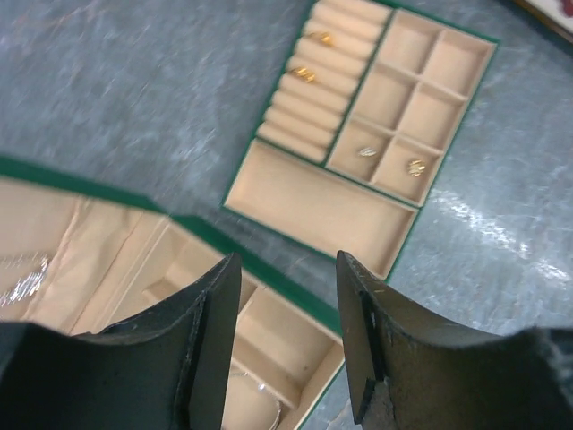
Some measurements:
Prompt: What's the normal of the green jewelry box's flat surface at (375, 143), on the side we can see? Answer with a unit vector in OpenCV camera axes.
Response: x=-0.14, y=0.00, z=-0.99

